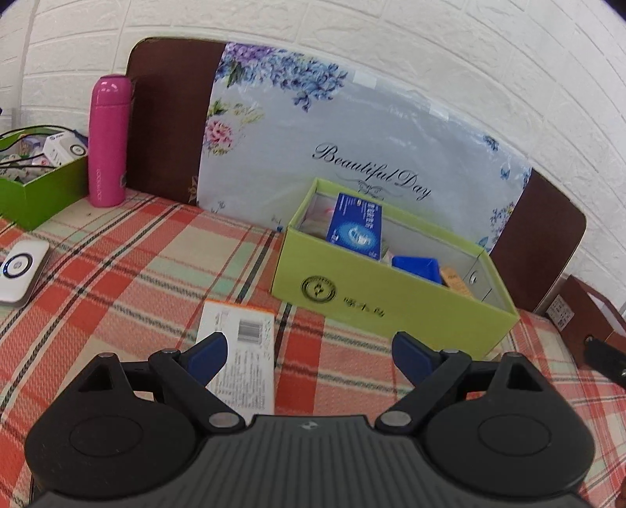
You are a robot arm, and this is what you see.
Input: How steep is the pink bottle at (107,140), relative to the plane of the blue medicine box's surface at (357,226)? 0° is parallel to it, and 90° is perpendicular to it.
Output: 76 deg
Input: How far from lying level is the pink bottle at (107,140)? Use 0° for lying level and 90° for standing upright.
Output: 85 deg
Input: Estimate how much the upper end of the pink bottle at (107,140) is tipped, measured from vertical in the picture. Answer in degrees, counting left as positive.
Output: -3
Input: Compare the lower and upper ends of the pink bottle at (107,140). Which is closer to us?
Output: upper
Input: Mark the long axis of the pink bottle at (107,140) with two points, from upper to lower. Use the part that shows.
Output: (114,74) and (107,207)
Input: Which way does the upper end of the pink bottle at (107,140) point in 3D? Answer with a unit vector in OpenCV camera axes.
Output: [0.26, -0.84, -0.48]
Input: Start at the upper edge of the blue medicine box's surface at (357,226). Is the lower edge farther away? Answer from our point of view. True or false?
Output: false
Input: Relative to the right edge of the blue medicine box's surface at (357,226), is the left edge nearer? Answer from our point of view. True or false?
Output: true
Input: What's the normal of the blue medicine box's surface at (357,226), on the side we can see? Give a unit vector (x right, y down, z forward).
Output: [0.19, -0.72, -0.67]
